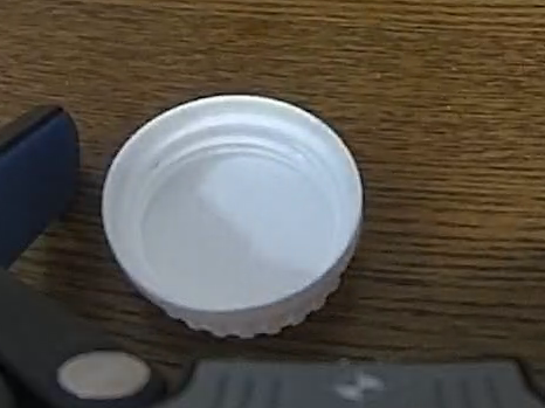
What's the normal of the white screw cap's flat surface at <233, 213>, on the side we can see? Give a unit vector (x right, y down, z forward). (-0.07, -0.46, -0.89)
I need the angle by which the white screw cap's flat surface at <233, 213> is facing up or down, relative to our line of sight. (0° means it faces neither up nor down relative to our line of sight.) 27° up
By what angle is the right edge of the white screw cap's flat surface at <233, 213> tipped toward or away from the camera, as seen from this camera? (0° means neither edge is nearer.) 7° toward the camera
